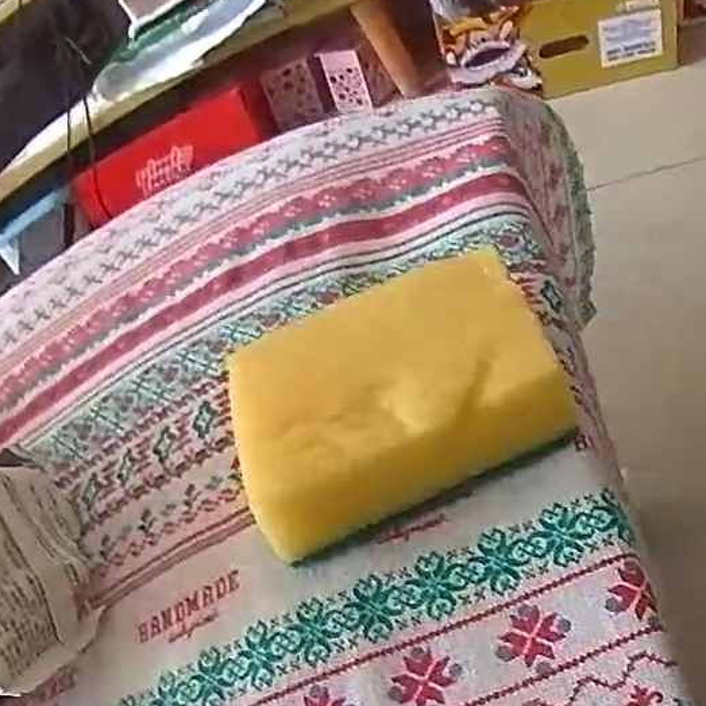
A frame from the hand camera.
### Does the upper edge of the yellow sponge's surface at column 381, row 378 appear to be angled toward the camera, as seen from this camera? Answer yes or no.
no

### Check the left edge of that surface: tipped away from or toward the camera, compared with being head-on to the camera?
away

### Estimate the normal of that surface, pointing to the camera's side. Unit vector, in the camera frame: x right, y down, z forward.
[-0.34, -0.61, -0.71]

